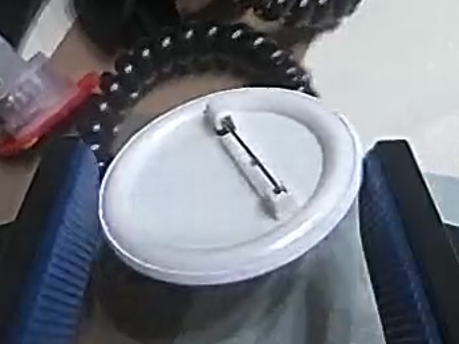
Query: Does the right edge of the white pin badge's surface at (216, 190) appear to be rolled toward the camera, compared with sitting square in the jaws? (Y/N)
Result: Y
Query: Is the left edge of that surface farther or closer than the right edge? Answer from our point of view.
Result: farther
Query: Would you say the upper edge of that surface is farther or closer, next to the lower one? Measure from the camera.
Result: farther
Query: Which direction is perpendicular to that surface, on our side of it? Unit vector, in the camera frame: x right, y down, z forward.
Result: x=-0.17, y=-0.58, z=-0.80
